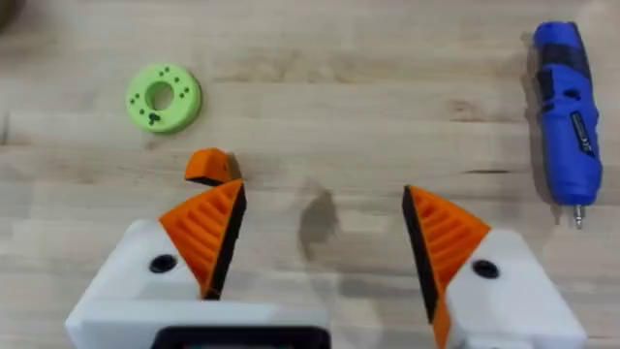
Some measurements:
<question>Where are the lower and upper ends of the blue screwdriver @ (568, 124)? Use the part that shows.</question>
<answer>(577, 228) and (558, 19)</answer>
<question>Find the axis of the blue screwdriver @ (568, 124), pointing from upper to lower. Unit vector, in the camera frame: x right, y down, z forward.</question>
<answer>x=-0.03, y=0.99, z=-0.15</answer>
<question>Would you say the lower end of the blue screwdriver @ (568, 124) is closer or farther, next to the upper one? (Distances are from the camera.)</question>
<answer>closer</answer>
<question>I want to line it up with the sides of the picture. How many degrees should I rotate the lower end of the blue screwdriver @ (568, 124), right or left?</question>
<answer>turn it left by 5°</answer>
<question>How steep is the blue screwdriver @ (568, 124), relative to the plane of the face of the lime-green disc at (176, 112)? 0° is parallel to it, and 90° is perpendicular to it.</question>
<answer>1°</answer>
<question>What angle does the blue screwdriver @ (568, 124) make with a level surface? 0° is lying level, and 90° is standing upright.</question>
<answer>1°</answer>
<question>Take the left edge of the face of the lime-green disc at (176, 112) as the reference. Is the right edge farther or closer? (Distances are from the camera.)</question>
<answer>closer</answer>
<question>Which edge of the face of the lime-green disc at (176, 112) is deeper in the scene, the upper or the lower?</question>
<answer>upper</answer>
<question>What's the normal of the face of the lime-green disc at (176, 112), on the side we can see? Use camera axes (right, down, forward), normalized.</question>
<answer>x=-0.10, y=-0.14, z=-0.99</answer>
